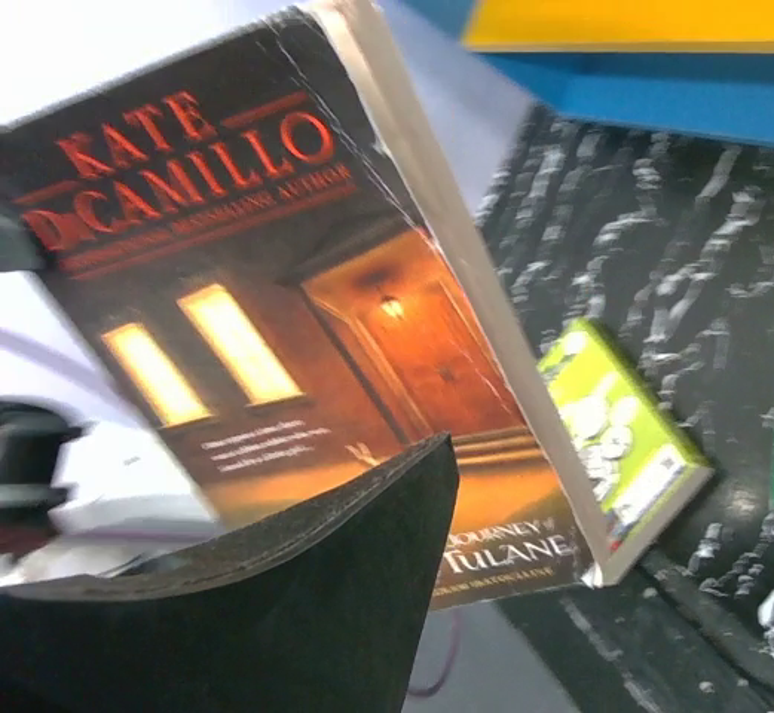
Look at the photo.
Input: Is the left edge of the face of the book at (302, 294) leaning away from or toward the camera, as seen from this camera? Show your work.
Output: Normal (right, down, forward): x=-0.37, y=0.53, z=-0.77
Result: away
